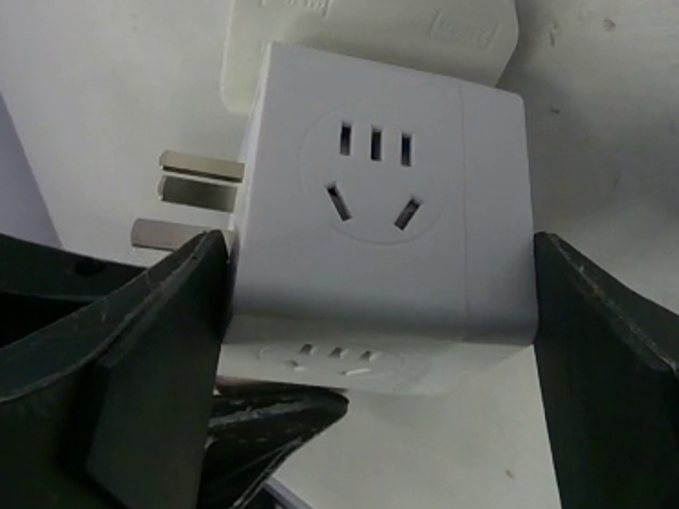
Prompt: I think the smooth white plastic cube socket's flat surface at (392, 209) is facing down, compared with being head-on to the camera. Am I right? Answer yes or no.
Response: no

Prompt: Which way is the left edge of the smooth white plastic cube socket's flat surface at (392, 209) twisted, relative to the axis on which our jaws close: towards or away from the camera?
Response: towards

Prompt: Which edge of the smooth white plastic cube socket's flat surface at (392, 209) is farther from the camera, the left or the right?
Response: right

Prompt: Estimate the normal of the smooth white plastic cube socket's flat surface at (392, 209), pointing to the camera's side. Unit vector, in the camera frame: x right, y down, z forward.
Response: x=0.20, y=-0.36, z=-0.91

